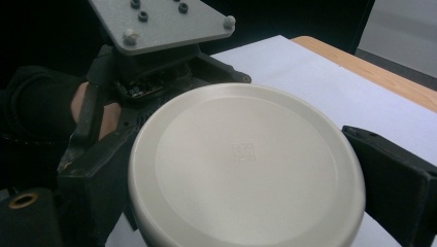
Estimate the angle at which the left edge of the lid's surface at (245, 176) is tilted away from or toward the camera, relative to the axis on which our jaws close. toward by 2 deg
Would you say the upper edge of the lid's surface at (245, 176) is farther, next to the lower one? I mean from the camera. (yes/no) yes
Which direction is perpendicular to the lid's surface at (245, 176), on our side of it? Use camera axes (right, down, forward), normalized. x=0.04, y=-0.65, z=-0.76
